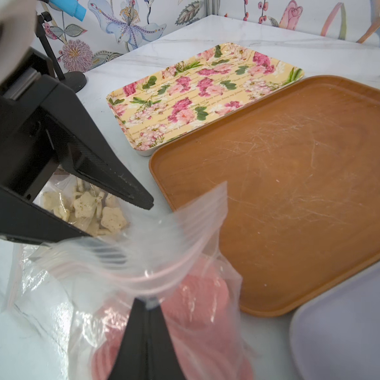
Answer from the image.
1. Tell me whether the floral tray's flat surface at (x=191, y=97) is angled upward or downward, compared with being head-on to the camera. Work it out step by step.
Normal (right, down, forward): x=-0.08, y=-0.64, z=-0.77
Result: Upward.
